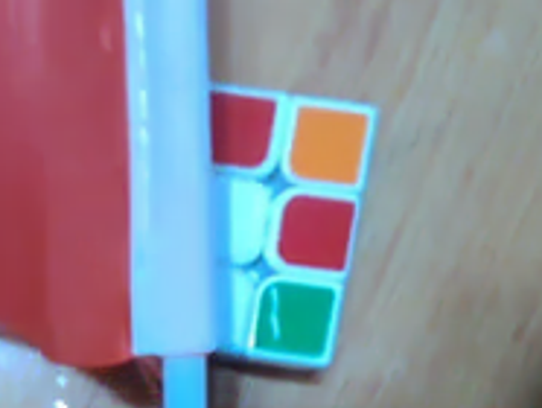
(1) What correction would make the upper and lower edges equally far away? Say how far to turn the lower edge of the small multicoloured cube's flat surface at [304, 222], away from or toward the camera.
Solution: Turn it away from the camera by 7 deg.
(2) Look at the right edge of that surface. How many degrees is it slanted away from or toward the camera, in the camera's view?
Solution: Away by 10 deg.
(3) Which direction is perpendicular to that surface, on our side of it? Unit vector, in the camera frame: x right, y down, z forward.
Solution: (0.15, -0.13, -0.98)
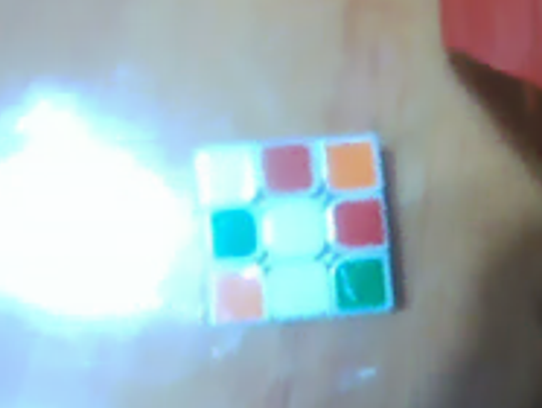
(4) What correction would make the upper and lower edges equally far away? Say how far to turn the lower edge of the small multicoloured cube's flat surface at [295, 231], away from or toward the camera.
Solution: Turn it away from the camera by 1 deg.
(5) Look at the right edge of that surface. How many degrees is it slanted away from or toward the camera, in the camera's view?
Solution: Away by 2 deg.
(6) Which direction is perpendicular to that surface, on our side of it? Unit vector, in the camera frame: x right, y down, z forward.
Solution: (0.03, -0.05, -1.00)
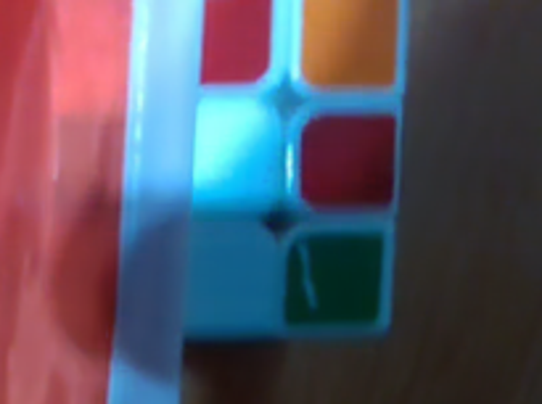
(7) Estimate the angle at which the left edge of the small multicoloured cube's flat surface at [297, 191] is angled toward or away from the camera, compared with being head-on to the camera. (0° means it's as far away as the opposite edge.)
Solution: Toward by 16 deg.
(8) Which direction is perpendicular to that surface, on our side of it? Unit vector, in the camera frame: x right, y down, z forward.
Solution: (0.26, -0.04, -0.96)
